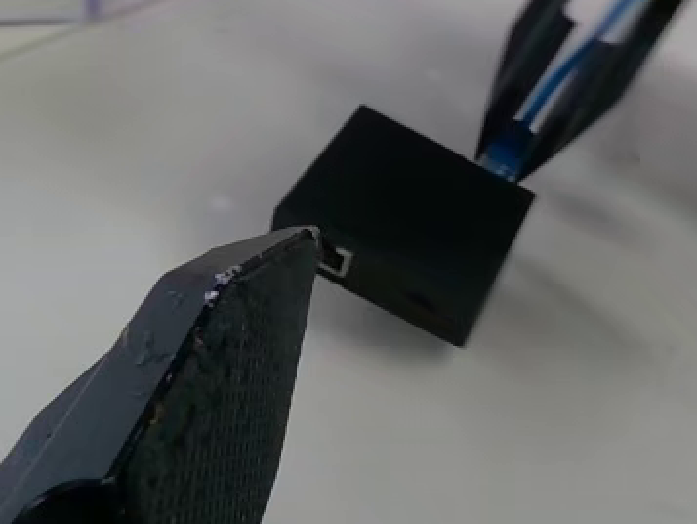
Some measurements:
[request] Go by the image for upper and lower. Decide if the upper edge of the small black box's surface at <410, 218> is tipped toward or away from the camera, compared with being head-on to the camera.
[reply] Away from the camera
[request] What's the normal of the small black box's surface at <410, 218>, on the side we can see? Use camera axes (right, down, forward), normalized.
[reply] (0.05, -0.51, -0.86)
